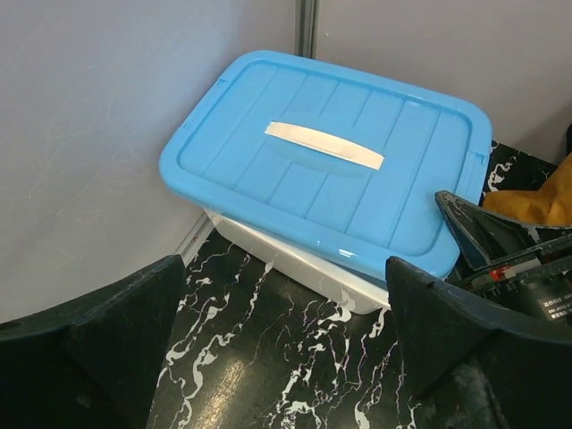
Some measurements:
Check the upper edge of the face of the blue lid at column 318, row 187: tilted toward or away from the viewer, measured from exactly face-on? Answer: Away.
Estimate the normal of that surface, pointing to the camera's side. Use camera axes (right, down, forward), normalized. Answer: (-0.06, -0.48, -0.87)
